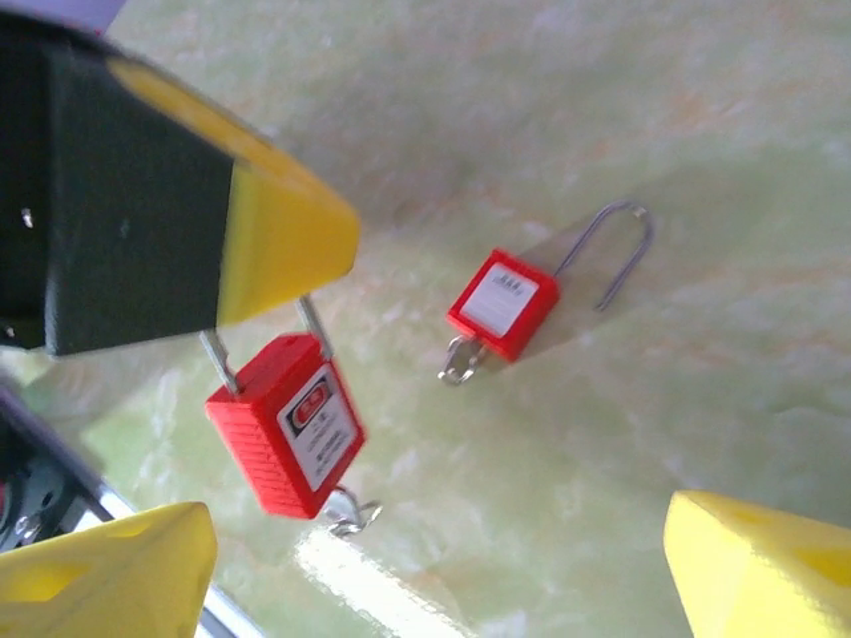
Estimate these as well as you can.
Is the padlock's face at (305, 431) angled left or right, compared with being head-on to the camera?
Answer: right
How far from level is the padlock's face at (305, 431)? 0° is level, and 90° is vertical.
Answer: 76°
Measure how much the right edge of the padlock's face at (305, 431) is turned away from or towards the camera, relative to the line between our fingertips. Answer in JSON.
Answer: {"direction": "away", "degrees": 52}
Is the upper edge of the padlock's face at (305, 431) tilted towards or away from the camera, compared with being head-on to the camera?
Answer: towards
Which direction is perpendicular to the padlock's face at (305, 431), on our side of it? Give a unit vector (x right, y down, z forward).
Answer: x=0.77, y=0.07, z=-0.63
